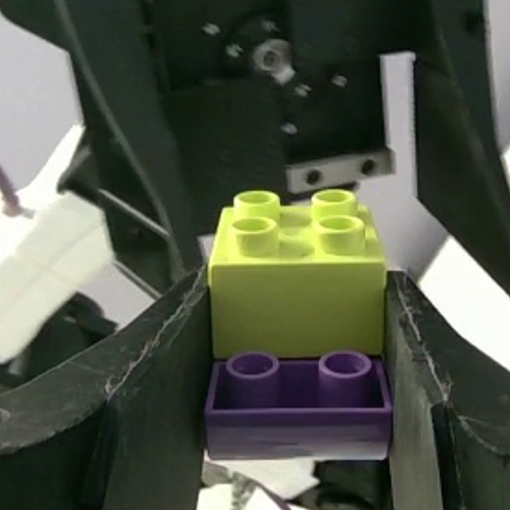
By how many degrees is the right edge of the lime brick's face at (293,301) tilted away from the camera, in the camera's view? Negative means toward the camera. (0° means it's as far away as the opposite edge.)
-1
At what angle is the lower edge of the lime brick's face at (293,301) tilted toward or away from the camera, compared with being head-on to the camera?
23° away
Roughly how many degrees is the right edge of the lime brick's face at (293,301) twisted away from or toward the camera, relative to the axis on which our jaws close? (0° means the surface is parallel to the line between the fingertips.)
3° away
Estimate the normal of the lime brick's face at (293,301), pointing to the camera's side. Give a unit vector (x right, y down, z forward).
x=-0.06, y=0.33, z=-0.94
